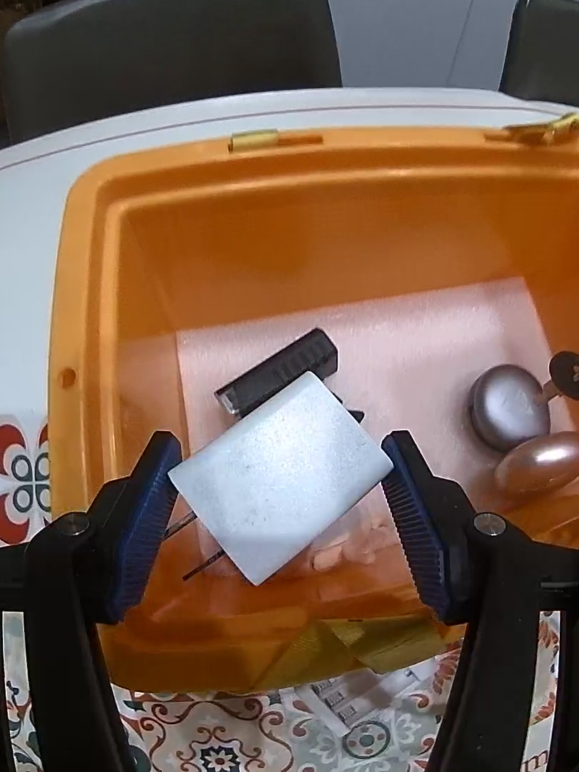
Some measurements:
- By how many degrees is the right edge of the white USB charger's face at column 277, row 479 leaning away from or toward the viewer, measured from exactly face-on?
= 4 degrees away from the viewer.
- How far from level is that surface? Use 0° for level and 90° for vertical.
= 4 degrees.
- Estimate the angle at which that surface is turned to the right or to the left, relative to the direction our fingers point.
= 5 degrees to the right.
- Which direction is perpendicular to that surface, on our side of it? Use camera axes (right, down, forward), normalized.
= (0.10, -0.30, -0.95)
